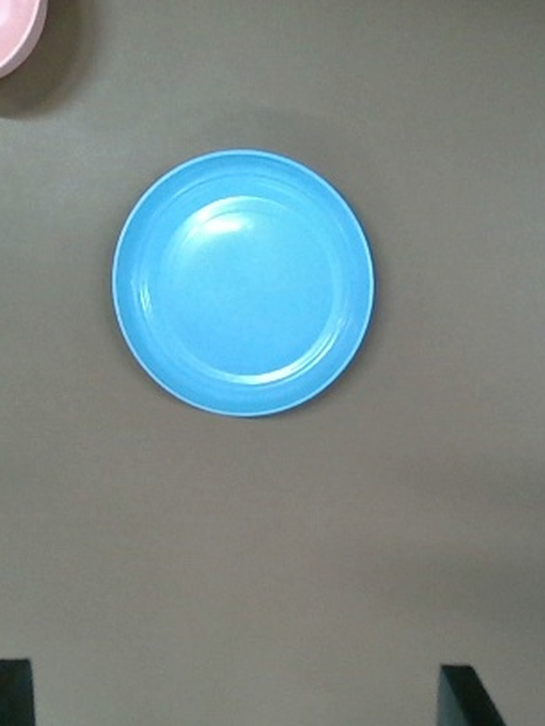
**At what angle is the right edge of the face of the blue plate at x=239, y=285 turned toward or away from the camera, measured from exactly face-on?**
Toward by 6°

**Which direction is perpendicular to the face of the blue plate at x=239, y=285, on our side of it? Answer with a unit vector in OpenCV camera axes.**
x=-0.07, y=0.13, z=-0.99

